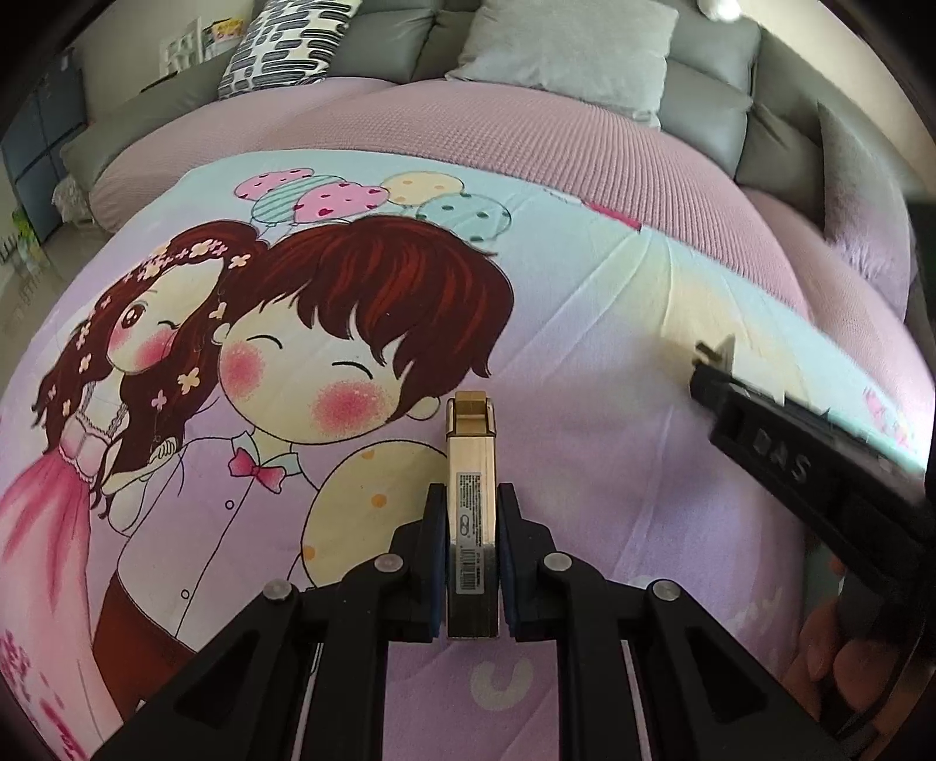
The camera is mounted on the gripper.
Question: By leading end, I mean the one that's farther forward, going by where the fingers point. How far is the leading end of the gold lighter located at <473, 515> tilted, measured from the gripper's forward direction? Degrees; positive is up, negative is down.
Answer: 48

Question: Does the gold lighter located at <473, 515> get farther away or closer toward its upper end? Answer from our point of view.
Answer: farther away

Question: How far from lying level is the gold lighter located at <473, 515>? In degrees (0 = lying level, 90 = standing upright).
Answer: 1°

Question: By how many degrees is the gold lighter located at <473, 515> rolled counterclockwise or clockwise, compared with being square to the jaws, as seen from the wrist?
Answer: counterclockwise by 1°

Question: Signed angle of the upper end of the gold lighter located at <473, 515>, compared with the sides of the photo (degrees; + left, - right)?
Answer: 1

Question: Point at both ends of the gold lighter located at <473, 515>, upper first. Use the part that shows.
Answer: <471, 391> and <474, 638>

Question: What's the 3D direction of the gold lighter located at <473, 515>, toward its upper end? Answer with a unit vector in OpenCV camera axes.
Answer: [-0.01, -0.87, 0.50]

